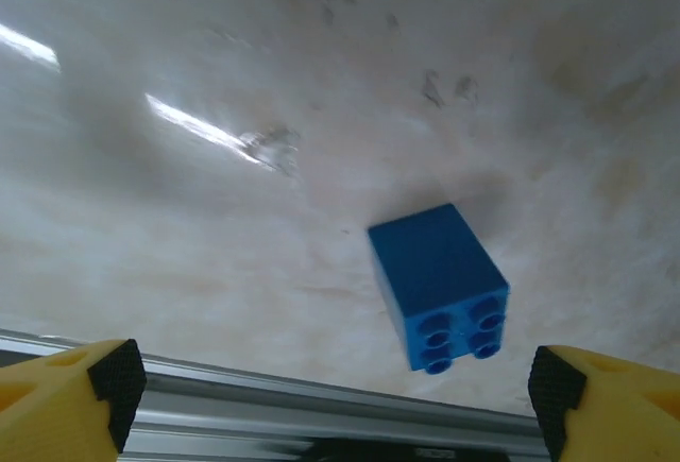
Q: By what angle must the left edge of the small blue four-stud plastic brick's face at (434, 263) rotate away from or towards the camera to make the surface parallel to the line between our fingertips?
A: turn it towards the camera by 14°
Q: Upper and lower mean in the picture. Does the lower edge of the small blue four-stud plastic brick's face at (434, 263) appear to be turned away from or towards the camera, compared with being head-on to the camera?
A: towards the camera
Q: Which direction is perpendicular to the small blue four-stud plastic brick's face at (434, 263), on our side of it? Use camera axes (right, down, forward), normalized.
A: (-0.22, -0.70, -0.68)
